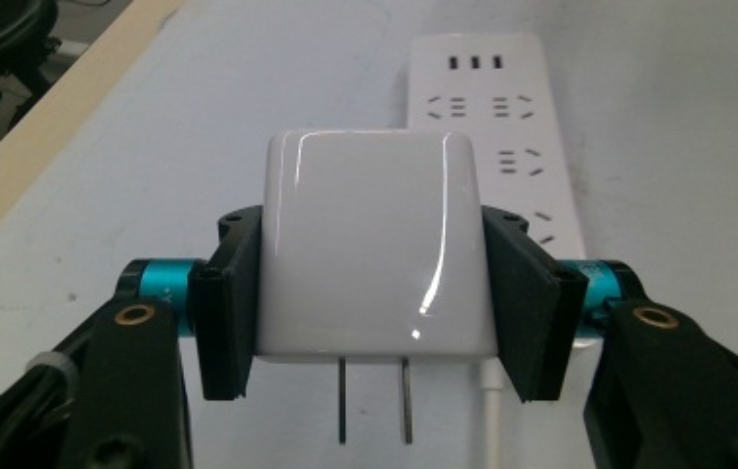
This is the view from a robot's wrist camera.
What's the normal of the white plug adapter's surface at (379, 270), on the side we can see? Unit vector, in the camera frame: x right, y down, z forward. [0.07, -0.28, -0.96]
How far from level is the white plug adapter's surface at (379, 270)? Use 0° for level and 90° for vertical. 15°.
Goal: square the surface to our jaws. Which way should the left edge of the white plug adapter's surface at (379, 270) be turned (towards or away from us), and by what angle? Turn it 1° towards us.
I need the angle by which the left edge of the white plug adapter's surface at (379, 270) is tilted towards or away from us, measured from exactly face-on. 6° towards.
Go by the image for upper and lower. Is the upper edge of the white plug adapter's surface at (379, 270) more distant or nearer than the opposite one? More distant.
